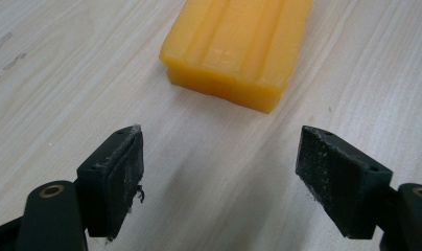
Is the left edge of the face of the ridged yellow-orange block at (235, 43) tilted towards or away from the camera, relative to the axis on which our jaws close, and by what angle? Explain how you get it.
Normal (right, down, forward): [-0.03, -0.31, -0.95]
Line between the fingertips: [1.00, 0.00, 0.05]
Result: Away by 4 degrees.
